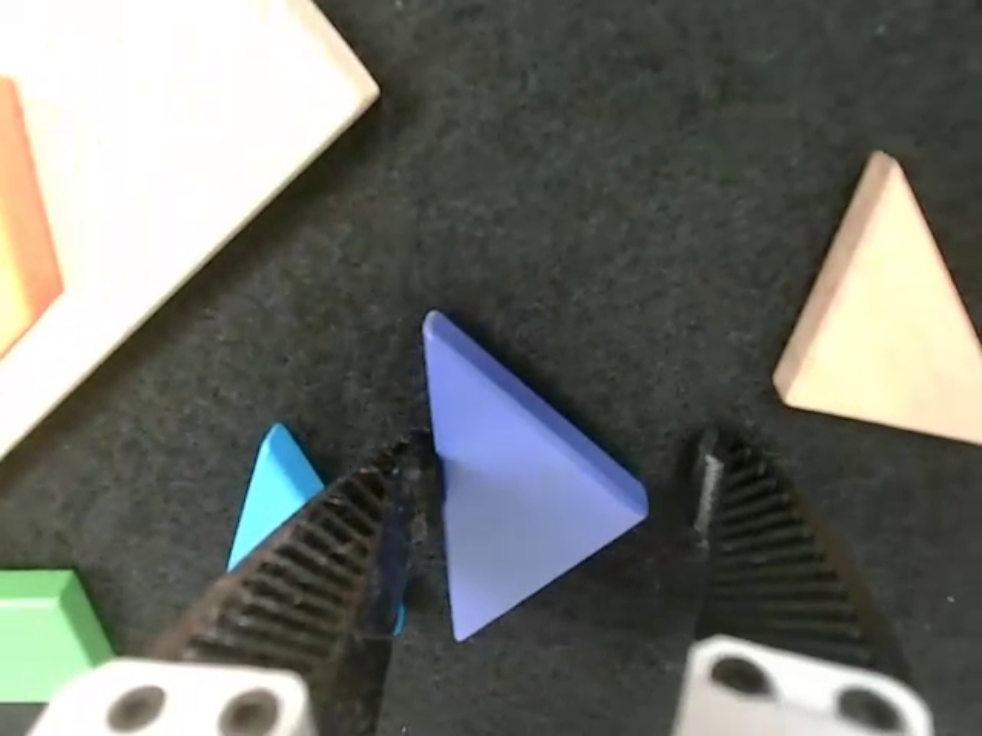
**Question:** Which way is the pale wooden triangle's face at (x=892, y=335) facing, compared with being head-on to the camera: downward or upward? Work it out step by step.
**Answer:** Normal (right, down, forward): [-0.07, 0.43, -0.90]
Result: downward

